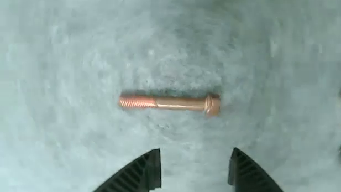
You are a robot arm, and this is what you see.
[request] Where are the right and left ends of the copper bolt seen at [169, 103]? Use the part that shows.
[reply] [219, 106] and [119, 100]
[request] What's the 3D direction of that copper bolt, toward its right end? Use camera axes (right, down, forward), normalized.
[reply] x=1.00, y=0.06, z=0.02
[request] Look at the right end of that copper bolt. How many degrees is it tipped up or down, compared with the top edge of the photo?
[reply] Down by 3 deg
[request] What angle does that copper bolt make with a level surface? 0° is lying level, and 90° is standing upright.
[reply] 0 deg
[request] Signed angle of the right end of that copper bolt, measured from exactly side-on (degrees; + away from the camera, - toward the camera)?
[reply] 1
